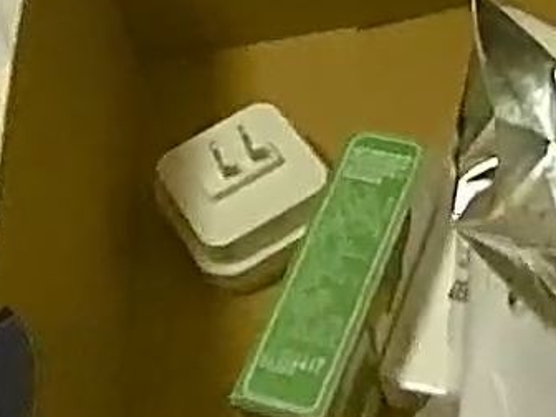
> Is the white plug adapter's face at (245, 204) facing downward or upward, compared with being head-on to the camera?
Upward
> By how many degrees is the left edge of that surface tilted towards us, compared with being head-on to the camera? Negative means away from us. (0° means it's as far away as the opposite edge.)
-15
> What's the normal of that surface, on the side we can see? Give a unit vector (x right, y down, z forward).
x=-0.19, y=-0.55, z=-0.81
